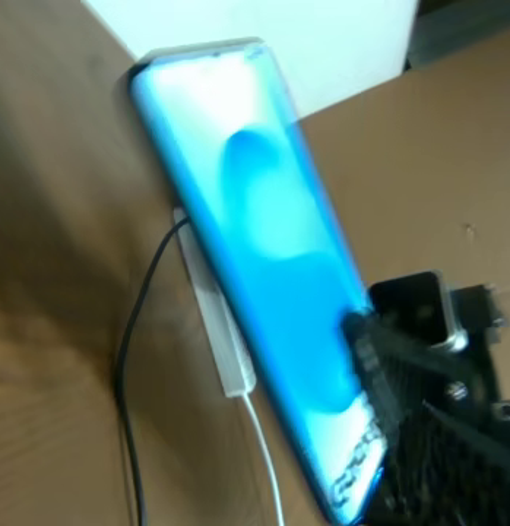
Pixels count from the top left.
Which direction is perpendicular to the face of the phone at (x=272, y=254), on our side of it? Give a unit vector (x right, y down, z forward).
[0.80, -0.18, -0.58]

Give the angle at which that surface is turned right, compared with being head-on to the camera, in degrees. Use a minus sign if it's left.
56

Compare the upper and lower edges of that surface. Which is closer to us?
The lower edge

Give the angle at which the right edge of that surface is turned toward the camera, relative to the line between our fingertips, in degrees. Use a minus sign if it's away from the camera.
-44

